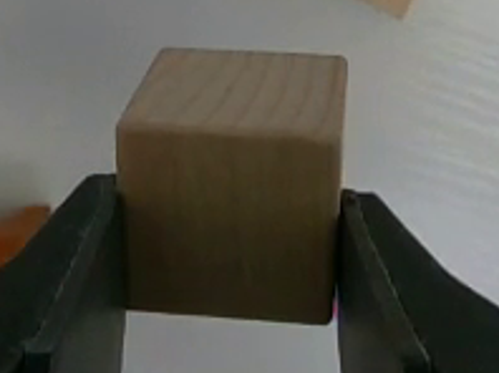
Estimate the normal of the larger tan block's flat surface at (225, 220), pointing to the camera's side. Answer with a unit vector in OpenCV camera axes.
[-0.12, 0.48, -0.87]
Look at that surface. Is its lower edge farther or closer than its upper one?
Farther.
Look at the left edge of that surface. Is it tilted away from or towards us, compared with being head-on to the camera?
Away.
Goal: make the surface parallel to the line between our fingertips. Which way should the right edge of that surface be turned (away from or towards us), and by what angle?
Turn it away from us by 8 deg.
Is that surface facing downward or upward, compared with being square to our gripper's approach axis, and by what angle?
Up by 28 deg.
